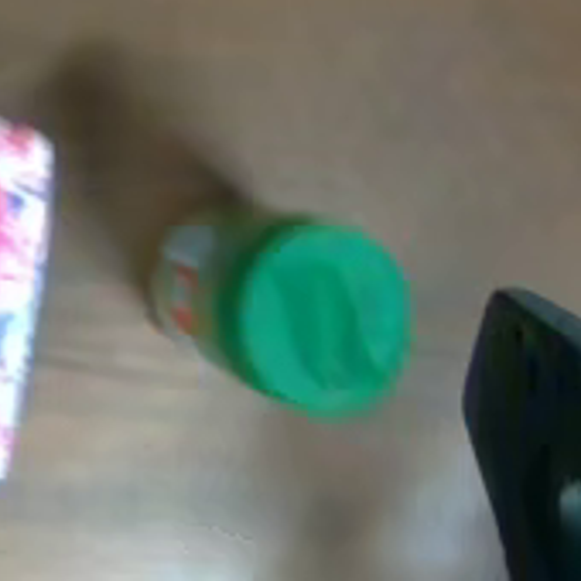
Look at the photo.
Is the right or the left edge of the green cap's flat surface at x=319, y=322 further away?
Right.

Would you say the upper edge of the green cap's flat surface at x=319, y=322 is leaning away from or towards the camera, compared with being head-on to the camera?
Towards.

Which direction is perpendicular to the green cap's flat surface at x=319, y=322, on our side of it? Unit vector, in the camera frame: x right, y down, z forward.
x=0.48, y=0.14, z=-0.87

